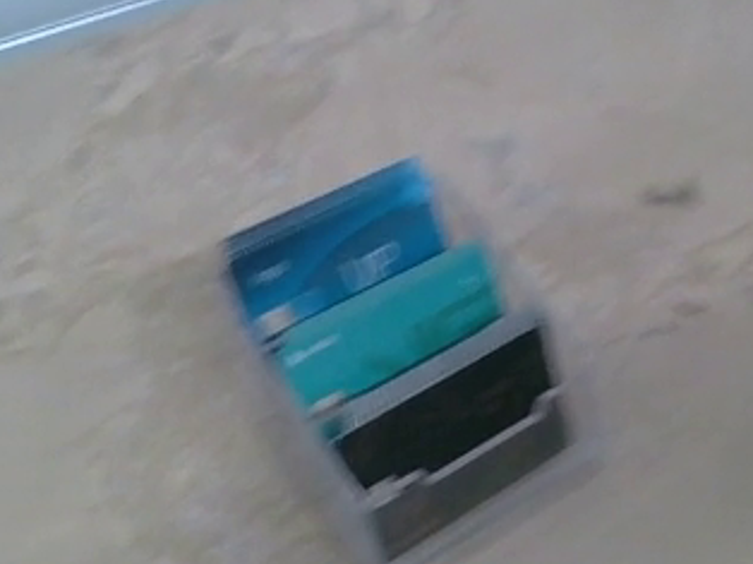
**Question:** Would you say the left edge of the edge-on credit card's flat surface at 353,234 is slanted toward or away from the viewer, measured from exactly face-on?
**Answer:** Toward.

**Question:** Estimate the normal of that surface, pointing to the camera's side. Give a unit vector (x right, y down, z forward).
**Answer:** x=0.37, y=-0.14, z=-0.92

